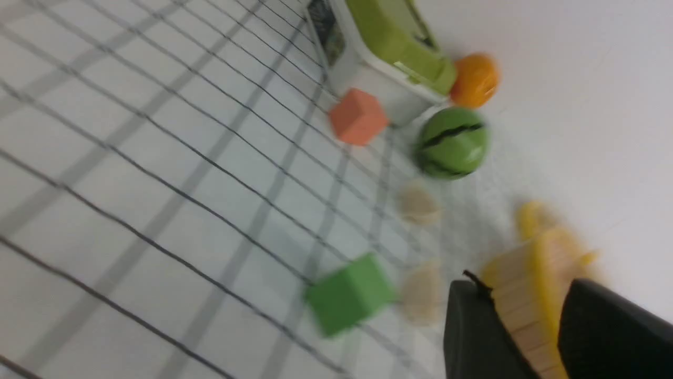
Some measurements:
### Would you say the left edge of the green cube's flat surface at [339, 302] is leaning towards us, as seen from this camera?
no

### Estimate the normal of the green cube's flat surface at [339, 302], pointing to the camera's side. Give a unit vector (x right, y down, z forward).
[-0.47, 0.10, -0.88]

